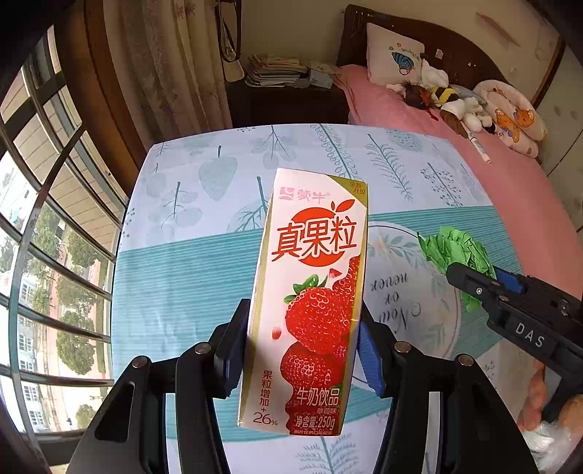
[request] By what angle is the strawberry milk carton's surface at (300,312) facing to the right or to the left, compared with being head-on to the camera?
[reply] right by 3 degrees
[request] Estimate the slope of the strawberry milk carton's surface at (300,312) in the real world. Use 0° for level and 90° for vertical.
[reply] 11 degrees
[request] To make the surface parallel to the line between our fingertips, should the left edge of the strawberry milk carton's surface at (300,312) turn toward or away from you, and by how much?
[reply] turn it away from me by 2 degrees
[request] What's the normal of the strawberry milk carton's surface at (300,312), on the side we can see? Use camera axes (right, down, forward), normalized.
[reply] x=0.01, y=-0.32, z=-0.95
